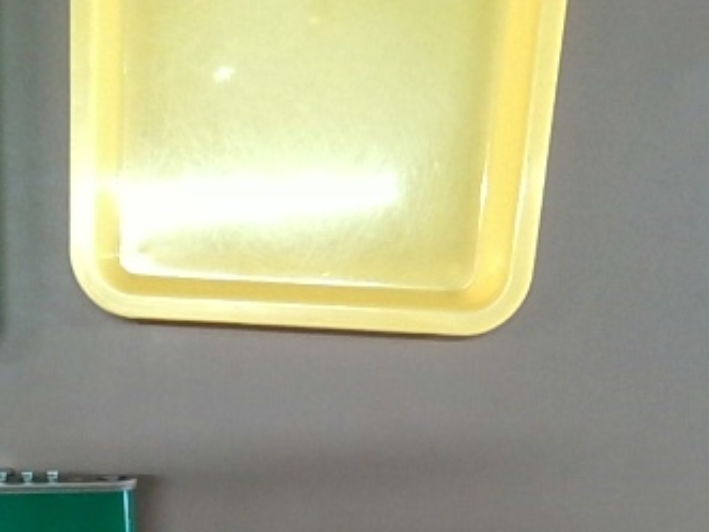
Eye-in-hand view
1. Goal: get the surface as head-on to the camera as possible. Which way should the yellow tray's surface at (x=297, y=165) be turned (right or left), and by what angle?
turn it 5° left
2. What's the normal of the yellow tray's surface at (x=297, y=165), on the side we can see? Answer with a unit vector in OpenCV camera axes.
(0.15, -0.04, -0.99)
